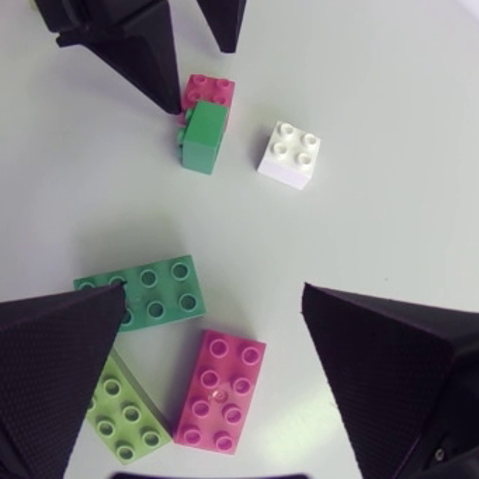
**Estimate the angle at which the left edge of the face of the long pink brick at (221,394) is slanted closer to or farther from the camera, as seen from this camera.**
8 degrees closer to the camera

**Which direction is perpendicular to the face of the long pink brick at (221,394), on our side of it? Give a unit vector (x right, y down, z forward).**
(0.18, -0.25, -0.95)

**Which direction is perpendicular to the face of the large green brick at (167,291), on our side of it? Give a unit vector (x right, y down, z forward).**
(0.18, -0.31, -0.93)

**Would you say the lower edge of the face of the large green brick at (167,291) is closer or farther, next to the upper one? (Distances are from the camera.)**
closer

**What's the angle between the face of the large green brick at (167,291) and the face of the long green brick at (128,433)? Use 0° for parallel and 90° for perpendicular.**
3 degrees

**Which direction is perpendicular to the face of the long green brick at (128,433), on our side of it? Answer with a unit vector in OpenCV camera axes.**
(0.24, -0.29, -0.93)

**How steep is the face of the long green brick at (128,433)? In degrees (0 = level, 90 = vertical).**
4 degrees

